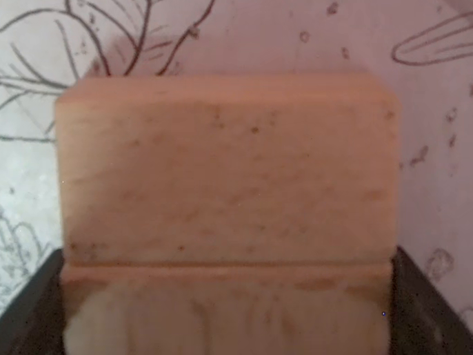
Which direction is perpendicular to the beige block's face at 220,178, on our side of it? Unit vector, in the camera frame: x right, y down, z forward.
(-0.01, 0.43, -0.90)
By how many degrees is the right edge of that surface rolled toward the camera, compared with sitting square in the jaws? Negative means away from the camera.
1
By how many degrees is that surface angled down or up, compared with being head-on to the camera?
26° down
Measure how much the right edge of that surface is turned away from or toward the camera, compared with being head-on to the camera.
3° toward the camera
